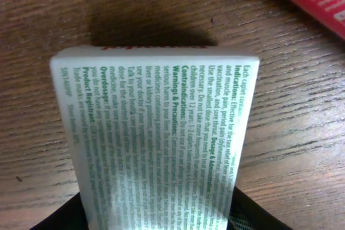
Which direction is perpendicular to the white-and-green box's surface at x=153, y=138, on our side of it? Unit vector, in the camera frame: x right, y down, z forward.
(0.09, 0.42, -0.91)
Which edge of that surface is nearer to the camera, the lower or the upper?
upper
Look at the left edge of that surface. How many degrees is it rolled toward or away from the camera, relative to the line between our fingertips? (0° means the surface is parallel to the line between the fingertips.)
toward by 3°
